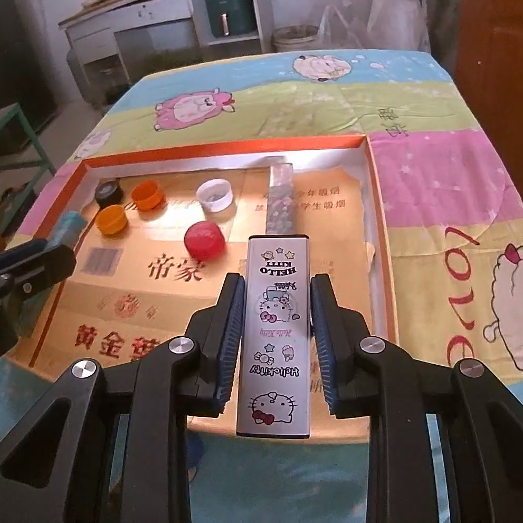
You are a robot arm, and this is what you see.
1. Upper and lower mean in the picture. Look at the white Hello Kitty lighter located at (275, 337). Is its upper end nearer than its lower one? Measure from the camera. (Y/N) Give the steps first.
Ends: upper (279, 235); lower (272, 438)
Axis, lower to upper (right, down, forward): (0.06, -0.90, 0.42)
Result: N
